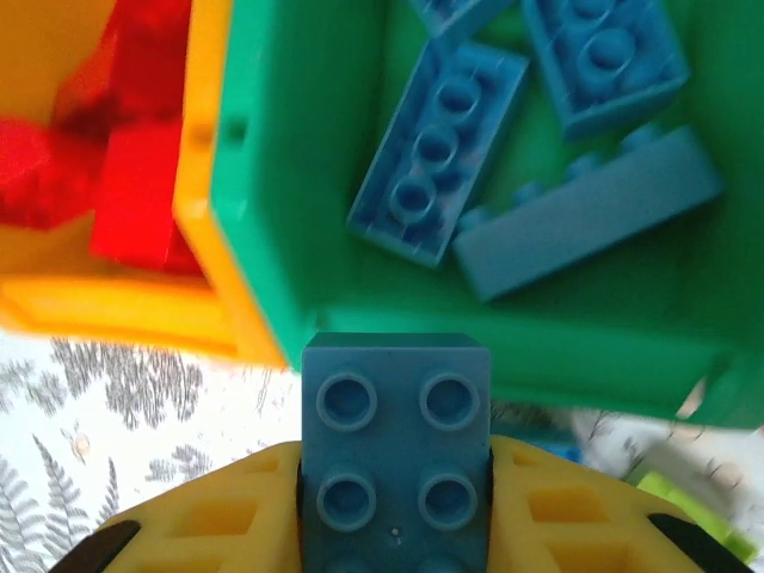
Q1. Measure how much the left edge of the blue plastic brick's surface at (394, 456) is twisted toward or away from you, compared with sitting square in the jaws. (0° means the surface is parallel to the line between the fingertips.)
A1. 0 degrees

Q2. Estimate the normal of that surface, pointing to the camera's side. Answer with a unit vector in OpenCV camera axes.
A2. [-0.02, -0.01, -1.00]

